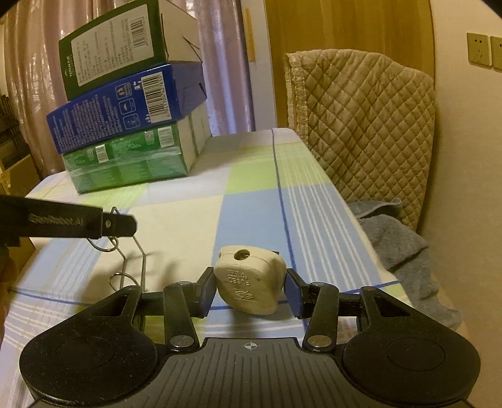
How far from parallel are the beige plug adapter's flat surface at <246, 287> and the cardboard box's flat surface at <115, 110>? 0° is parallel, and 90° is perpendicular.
20°
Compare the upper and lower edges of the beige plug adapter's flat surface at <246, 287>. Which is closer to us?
upper
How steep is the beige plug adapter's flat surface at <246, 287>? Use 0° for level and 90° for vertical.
81°
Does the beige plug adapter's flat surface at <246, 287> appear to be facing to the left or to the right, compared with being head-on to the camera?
left
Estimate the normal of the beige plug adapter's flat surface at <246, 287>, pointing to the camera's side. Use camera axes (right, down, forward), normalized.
(-0.32, 0.42, -0.85)
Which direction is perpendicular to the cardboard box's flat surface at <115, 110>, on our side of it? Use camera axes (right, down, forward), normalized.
(0.00, 0.56, -0.83)
